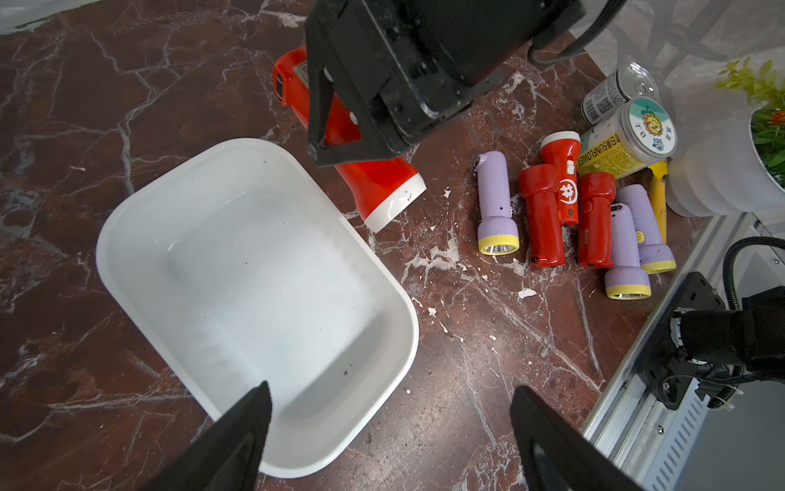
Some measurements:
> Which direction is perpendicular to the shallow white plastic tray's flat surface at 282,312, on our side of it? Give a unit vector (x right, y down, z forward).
x=0.25, y=-0.22, z=-0.94
